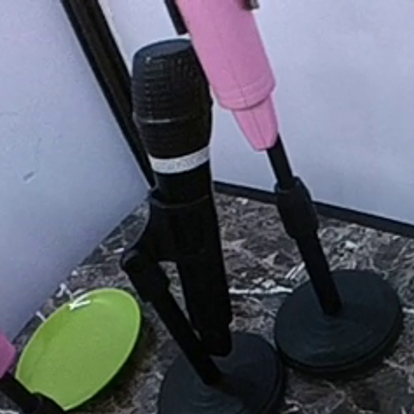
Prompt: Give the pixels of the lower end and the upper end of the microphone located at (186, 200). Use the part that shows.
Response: (220, 356) and (161, 41)

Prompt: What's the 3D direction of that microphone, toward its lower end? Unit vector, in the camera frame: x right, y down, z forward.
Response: (0.16, 0.83, 0.53)

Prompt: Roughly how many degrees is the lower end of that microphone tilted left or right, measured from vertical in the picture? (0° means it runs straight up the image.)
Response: right by 11°

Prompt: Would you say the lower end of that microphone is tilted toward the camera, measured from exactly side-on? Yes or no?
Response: no

